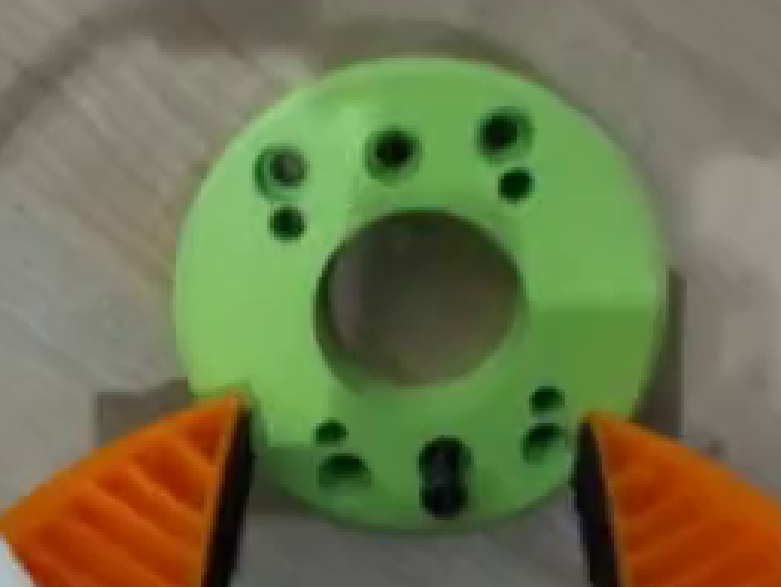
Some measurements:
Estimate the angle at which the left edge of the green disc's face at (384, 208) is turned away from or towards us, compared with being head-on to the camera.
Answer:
0°
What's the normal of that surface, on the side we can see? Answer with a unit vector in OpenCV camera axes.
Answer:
x=0.00, y=0.21, z=-0.98
